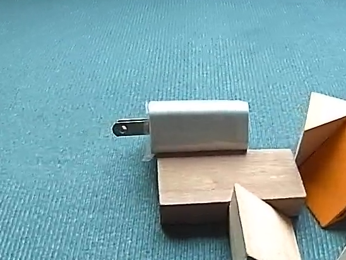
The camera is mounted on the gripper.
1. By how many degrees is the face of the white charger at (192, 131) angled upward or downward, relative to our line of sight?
11° downward
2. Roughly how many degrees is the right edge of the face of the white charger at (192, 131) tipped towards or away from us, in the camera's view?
4° away from us
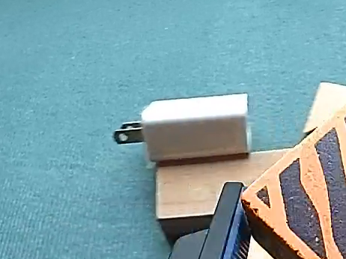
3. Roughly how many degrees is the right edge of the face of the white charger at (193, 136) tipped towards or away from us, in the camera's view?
7° towards us
